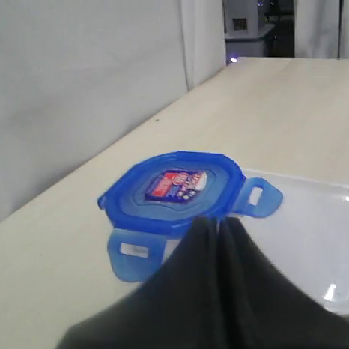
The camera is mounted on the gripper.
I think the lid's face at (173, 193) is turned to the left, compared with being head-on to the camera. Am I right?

Yes

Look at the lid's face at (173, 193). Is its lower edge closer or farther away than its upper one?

Closer

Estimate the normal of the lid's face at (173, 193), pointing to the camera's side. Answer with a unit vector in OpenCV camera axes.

(-0.18, -0.84, -0.51)

